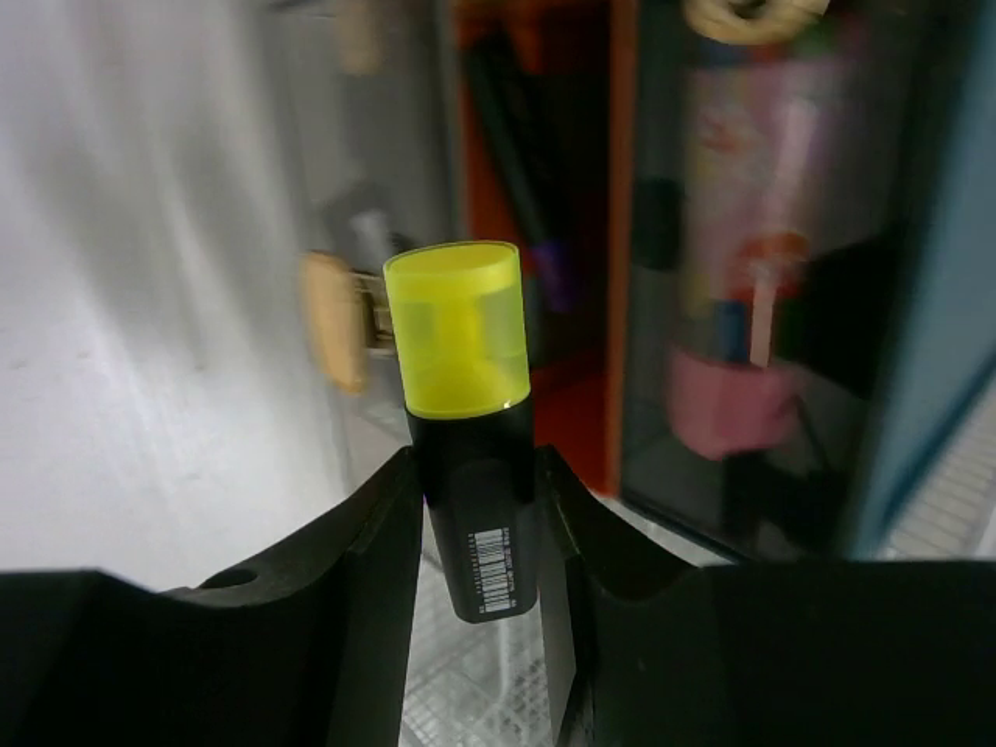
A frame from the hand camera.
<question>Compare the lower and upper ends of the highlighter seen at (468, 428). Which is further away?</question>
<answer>lower</answer>
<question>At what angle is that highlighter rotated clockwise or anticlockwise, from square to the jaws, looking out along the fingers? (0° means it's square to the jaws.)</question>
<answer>6° anticlockwise</answer>
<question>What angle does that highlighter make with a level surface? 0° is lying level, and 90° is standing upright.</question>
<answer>2°</answer>
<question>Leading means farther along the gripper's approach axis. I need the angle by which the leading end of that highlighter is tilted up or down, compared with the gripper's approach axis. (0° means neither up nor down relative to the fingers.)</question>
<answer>66° up</answer>
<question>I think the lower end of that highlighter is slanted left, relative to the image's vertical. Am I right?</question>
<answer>no</answer>
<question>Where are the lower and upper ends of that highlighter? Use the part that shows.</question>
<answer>(500, 619) and (439, 245)</answer>
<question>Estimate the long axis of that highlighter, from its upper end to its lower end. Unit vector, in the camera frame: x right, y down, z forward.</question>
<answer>(0.12, 0.89, 0.43)</answer>
